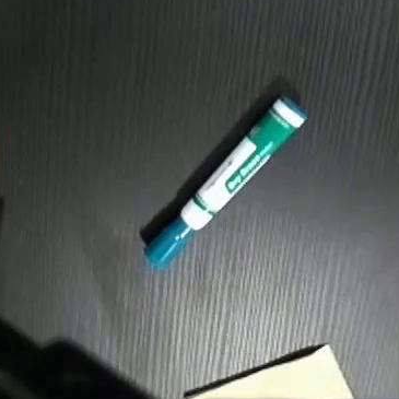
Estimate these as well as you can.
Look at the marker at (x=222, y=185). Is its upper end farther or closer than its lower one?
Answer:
closer
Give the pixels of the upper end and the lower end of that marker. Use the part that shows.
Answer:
(x=295, y=104) and (x=151, y=264)
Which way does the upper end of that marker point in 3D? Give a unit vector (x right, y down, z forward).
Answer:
(0.64, -0.72, -0.27)
